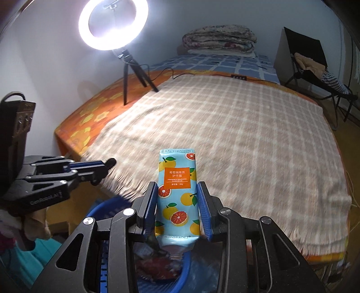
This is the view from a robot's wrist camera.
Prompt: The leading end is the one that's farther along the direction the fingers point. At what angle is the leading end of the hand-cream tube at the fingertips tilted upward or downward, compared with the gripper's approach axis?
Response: Up by 36 deg

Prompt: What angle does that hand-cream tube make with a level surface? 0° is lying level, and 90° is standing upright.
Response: 2 deg

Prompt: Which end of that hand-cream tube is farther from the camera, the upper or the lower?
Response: Upper

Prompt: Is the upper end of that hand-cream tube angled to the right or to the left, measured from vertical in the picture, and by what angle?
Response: Right by 1 deg

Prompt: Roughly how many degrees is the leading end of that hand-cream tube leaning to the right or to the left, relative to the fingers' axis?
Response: Right by 1 deg

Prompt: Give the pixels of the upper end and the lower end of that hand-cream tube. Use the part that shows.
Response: column 177, row 148 and column 175, row 258

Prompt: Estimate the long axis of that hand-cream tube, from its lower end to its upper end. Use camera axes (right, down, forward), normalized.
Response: (0.00, -0.76, 0.65)

